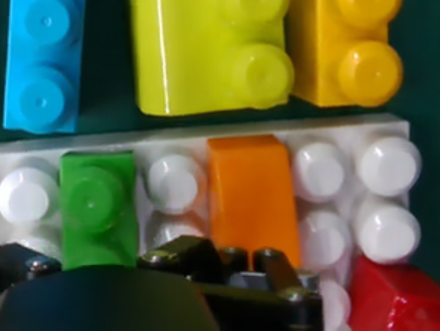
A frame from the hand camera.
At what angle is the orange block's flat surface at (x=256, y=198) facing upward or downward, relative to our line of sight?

Down by 12 degrees

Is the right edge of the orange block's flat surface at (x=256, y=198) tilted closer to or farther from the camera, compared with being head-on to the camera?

Farther

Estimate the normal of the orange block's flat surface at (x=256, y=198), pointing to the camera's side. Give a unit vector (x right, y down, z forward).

(0.17, 0.16, -0.97)

